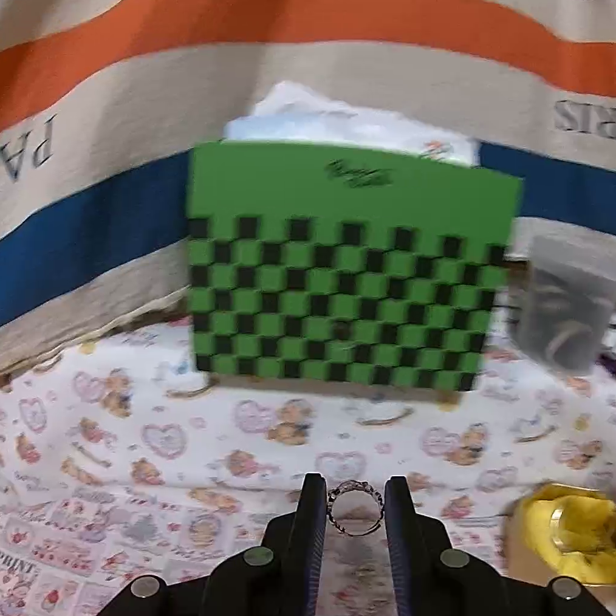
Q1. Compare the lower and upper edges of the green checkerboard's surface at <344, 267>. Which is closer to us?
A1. upper

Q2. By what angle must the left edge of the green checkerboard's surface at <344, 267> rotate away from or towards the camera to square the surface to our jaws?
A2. turn it 2° away from the camera

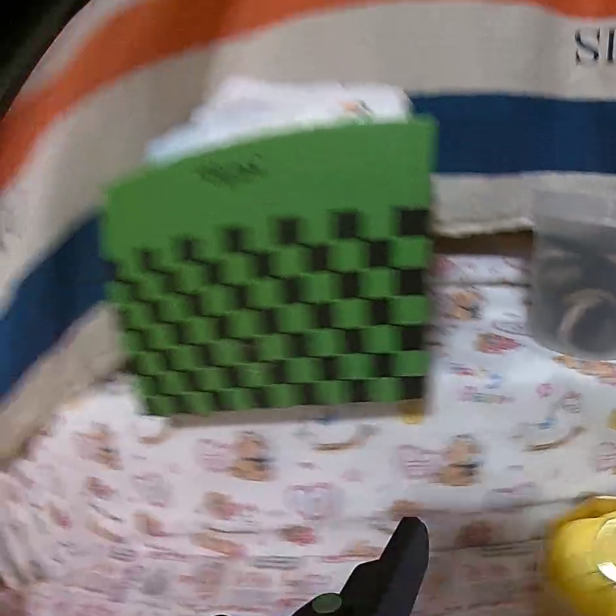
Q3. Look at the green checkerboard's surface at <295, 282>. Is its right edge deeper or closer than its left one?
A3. closer

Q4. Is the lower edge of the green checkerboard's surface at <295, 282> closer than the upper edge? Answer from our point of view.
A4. no

